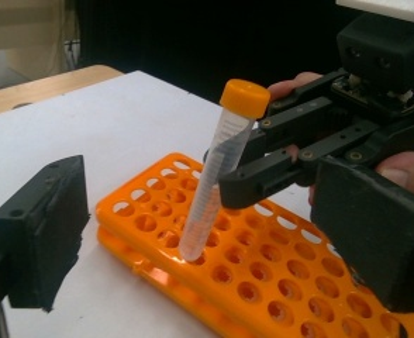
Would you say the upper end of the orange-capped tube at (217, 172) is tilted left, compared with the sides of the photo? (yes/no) No
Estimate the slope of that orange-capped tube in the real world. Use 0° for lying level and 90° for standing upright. 88 degrees
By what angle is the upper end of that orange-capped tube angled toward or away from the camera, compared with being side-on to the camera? Toward the camera by 39 degrees
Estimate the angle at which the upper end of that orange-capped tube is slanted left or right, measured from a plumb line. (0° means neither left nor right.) Right by 1 degree
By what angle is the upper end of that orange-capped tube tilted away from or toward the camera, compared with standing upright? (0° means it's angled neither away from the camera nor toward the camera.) 0 degrees
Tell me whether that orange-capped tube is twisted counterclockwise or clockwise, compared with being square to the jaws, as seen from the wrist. Clockwise
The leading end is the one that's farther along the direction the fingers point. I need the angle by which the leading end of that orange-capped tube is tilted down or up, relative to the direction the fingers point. Down by 71 degrees
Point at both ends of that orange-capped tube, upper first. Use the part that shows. (252, 82) and (183, 260)
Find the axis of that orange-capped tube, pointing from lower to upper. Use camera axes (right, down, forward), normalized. [0.27, -0.77, -0.57]
